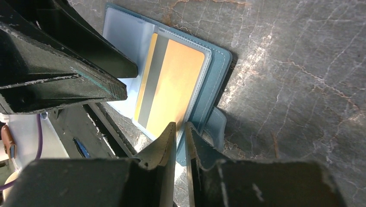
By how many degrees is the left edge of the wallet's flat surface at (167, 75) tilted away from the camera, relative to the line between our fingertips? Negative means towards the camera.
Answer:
37
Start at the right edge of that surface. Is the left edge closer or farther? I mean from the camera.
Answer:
Farther
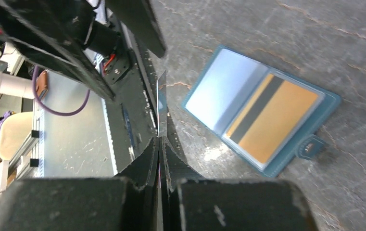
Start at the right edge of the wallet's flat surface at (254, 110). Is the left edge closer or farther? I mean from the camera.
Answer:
Farther
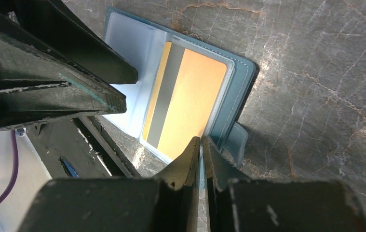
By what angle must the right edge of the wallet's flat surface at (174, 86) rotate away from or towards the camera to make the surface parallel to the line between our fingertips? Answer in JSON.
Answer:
{"turn": "away", "degrees": 31}
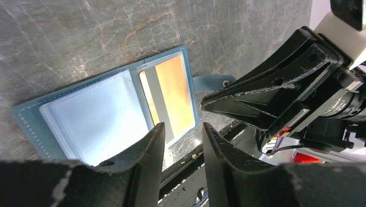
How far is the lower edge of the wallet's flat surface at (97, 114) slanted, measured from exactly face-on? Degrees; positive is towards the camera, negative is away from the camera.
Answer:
-14
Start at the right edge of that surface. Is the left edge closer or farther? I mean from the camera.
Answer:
Closer
